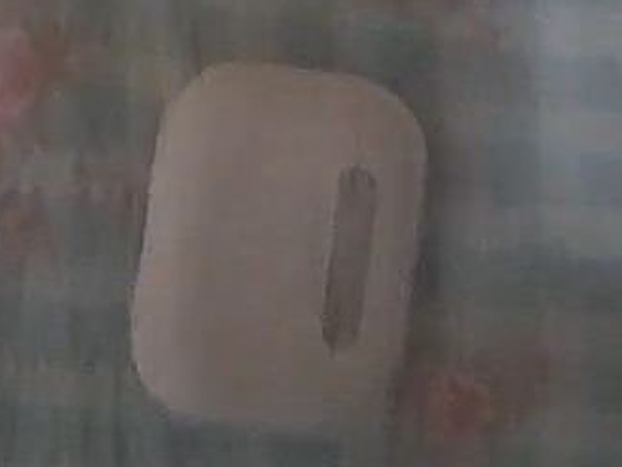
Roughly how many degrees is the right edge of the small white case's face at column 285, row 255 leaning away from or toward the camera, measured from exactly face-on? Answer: 8 deg away.
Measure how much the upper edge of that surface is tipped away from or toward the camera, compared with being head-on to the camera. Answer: 3 deg toward.
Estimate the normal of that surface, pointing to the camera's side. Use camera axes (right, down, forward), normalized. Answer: [0.17, 0.03, -0.99]
